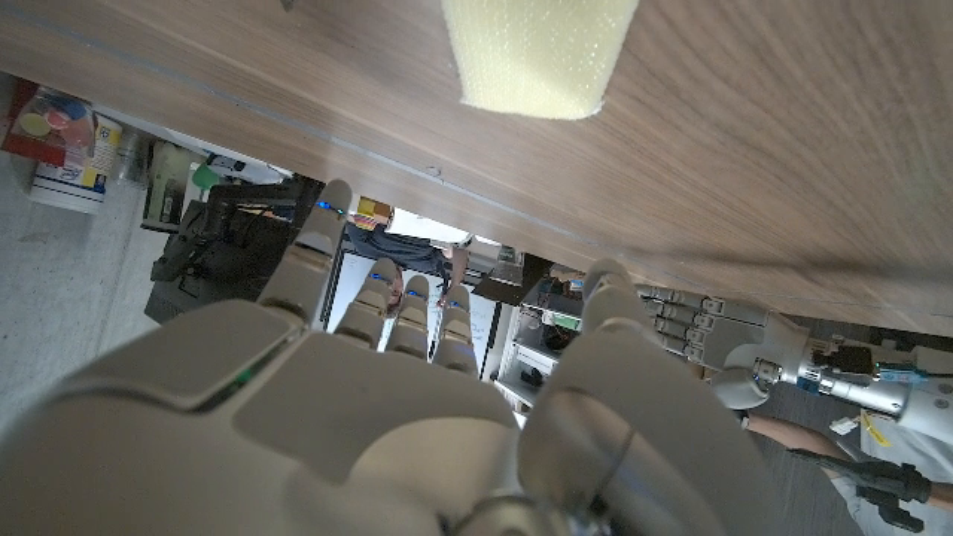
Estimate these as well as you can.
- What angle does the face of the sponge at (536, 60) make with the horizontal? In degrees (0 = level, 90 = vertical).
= 4 deg
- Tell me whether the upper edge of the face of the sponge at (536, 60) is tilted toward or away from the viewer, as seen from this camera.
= toward
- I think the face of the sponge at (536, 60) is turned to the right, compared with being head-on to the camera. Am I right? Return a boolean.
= false
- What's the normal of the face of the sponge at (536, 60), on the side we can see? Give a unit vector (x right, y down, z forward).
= x=-0.23, y=0.96, z=-0.14
